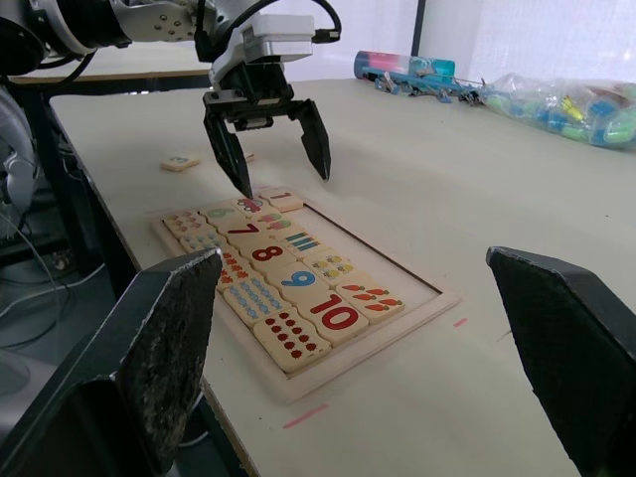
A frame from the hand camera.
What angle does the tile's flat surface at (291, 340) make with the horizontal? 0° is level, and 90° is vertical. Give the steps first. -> Normal (right, down, forward): x=0.01, y=-0.83, z=-0.56
Up: x=0.04, y=-0.85, z=-0.52
Result: 3 degrees
